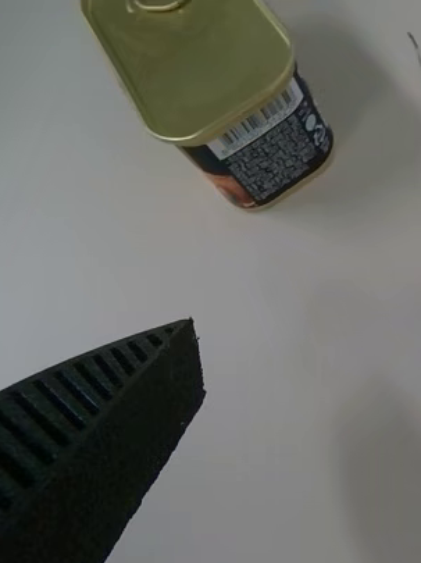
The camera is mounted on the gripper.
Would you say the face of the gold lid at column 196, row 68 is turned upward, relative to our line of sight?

Yes

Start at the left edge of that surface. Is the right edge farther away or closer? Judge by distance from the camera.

Closer

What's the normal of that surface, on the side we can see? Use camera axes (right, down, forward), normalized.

(-0.50, -0.38, -0.78)

